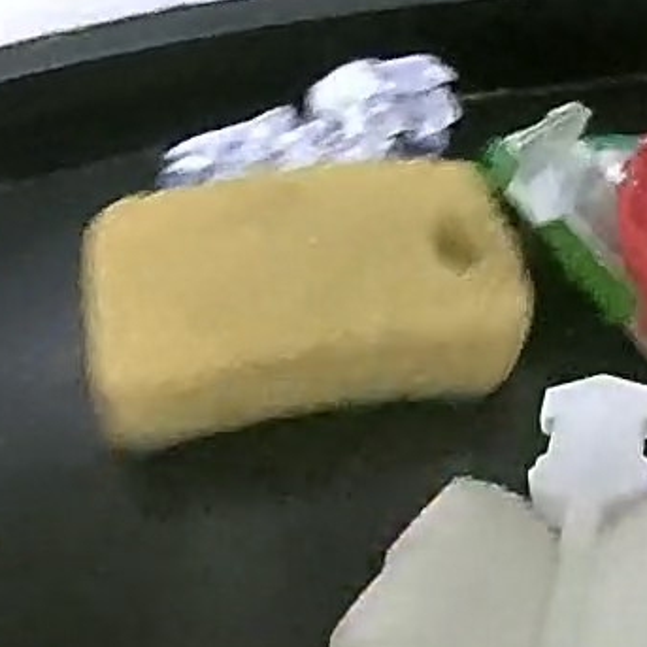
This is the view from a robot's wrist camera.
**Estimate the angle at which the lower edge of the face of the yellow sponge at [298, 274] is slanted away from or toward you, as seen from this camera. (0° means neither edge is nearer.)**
Toward by 42 degrees.

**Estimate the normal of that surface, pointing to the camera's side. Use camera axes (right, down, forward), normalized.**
(-0.02, -0.63, -0.77)

